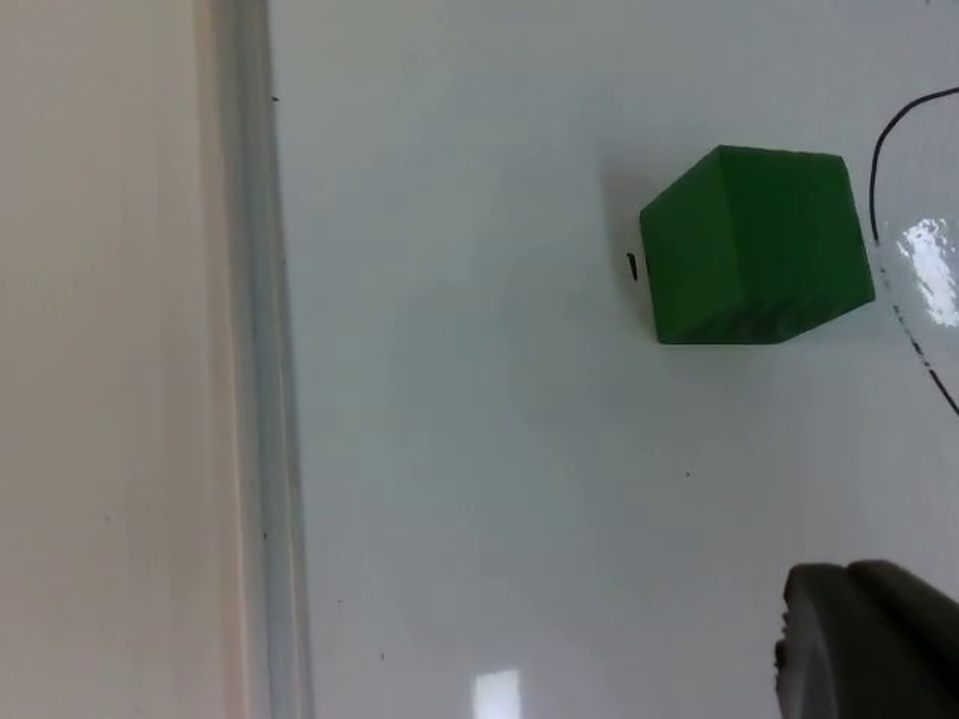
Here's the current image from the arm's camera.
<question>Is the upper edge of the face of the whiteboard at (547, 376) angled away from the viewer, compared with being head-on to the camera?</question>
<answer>yes</answer>
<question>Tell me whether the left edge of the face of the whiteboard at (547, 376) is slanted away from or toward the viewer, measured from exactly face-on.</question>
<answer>toward</answer>
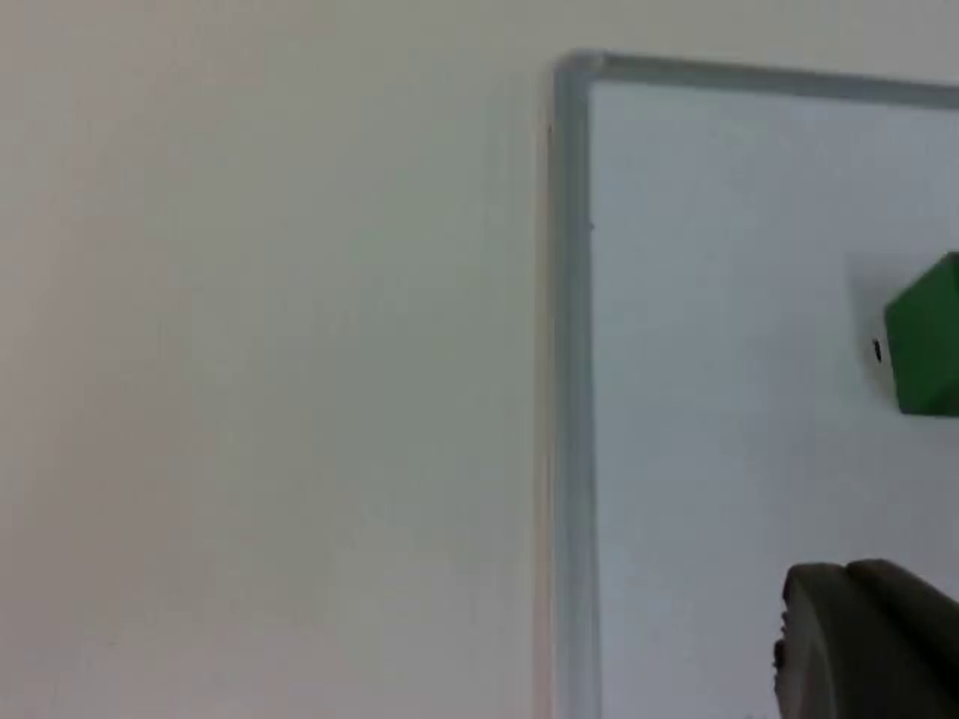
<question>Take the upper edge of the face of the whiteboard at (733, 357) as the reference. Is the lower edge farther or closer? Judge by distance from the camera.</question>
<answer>closer</answer>
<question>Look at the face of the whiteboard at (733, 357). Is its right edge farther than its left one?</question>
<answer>yes</answer>
